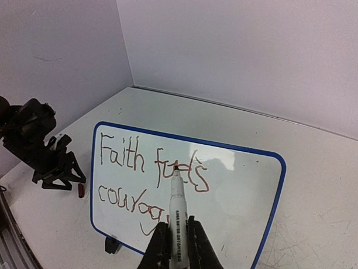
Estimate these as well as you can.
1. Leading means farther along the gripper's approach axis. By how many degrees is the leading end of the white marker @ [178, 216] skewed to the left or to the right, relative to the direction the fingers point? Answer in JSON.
{"direction": "left", "degrees": 1}
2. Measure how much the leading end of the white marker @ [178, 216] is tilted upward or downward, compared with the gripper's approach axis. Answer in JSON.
{"direction": "down", "degrees": 4}
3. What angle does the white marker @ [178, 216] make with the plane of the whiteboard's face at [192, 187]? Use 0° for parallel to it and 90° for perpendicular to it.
62 degrees.
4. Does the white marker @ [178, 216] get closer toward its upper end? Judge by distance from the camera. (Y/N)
N
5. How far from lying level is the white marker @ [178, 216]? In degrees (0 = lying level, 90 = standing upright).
14 degrees.
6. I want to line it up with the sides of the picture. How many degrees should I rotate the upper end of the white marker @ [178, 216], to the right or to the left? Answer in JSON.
{"turn": "right", "degrees": 1}
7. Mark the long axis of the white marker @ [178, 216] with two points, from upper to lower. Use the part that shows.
[177, 164] and [179, 268]
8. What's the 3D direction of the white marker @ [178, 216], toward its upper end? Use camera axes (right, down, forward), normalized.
x=-0.02, y=-0.40, z=0.92
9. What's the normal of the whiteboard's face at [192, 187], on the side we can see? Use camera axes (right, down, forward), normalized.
x=-0.37, y=0.10, z=-0.93
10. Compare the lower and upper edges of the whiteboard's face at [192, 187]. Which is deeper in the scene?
The lower edge.
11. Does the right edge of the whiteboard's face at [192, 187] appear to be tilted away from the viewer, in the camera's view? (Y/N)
N
